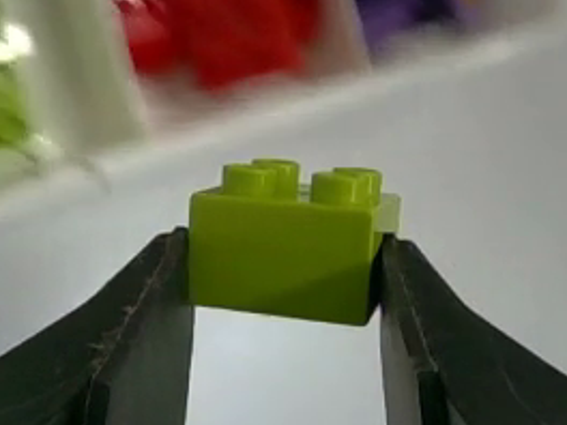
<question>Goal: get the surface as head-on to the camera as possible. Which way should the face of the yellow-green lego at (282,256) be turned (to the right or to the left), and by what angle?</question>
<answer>turn it to the right by 9°</answer>
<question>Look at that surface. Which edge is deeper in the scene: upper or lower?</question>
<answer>the lower edge</answer>
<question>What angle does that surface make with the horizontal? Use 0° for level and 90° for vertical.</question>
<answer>42°</answer>
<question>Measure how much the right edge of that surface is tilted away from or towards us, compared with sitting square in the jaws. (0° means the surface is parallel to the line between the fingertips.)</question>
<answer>towards us by 6°</answer>
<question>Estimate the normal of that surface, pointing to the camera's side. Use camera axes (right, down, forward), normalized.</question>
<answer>[-0.16, 0.18, -0.97]</answer>
